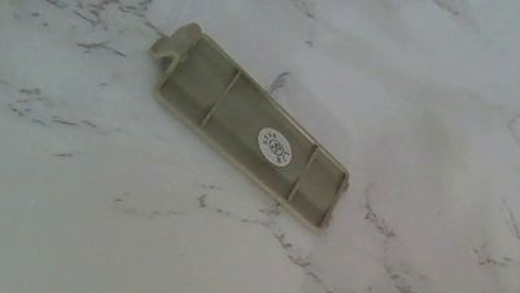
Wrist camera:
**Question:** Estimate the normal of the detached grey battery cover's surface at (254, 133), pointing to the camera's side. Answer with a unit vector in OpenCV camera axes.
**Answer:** (0.50, -0.37, -0.79)

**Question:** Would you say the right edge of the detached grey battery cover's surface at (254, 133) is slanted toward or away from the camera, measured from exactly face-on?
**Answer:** Away

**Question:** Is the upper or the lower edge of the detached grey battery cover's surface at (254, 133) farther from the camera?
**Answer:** Upper

